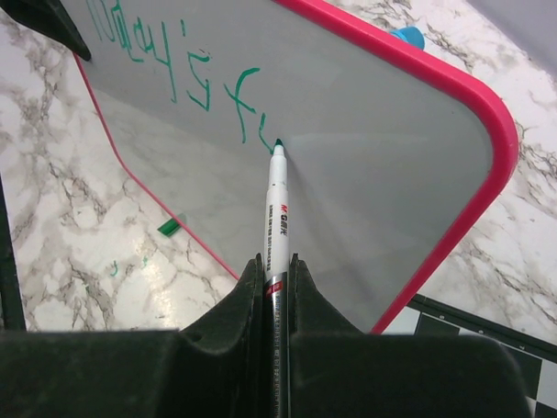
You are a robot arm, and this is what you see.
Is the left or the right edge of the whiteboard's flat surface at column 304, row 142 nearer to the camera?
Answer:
the right edge
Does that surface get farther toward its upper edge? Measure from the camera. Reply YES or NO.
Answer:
NO
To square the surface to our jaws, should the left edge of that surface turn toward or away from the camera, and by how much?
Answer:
turn it 43° toward the camera
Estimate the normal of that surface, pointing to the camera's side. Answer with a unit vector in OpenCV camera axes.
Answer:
[-0.70, 0.52, -0.49]
